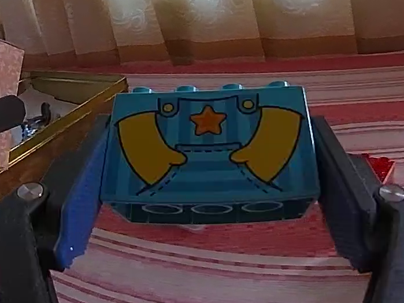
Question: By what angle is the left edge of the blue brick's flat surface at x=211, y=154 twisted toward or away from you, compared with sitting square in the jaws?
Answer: 5 degrees away

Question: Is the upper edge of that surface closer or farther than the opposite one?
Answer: Farther

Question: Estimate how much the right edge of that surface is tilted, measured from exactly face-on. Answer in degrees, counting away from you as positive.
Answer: -5

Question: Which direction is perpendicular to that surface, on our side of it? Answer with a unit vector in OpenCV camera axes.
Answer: (-0.10, -0.33, -0.94)

